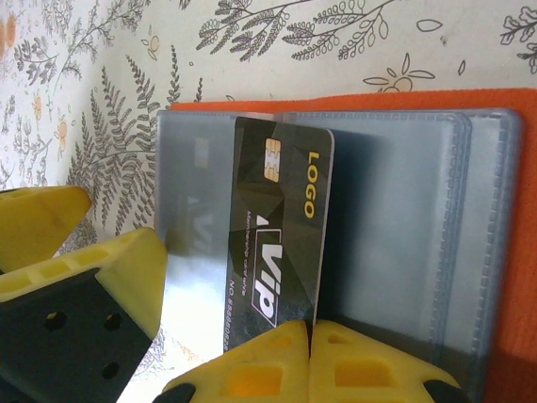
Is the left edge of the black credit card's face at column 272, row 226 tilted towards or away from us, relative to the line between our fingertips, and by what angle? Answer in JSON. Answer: {"direction": "away", "degrees": 51}
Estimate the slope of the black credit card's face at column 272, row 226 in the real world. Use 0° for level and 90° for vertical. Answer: 12°
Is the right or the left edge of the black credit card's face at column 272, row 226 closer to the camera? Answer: Right
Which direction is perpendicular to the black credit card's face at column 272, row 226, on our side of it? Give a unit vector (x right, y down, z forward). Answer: (-0.83, 0.06, -0.55)
